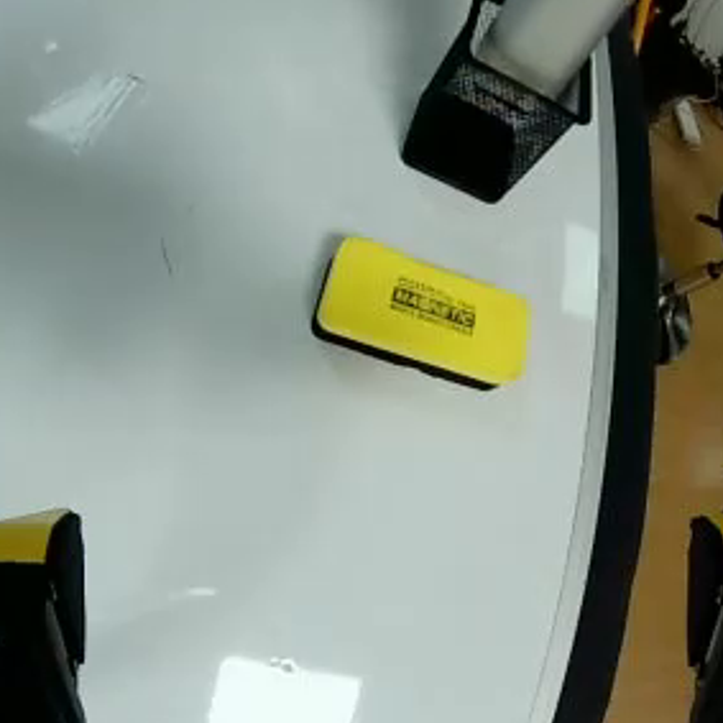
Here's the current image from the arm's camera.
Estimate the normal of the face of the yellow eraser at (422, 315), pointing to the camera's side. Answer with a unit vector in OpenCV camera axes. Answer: (0.21, -0.23, -0.95)
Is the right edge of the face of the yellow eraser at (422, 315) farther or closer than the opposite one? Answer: farther
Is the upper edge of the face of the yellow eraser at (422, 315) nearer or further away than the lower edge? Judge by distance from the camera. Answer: further away
